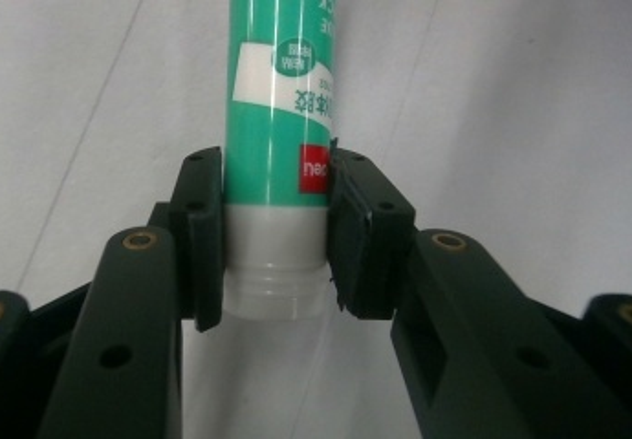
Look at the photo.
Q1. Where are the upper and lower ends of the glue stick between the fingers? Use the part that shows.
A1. (x=280, y=0) and (x=274, y=319)

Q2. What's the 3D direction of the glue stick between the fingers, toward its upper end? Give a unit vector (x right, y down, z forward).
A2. x=0.02, y=-1.00, z=-0.08

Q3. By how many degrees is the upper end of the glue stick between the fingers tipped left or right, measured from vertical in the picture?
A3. Right by 1°

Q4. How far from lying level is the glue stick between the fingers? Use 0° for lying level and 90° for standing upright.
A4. 12°

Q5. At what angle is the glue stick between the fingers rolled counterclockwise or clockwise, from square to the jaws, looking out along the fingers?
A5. Clockwise by 1°

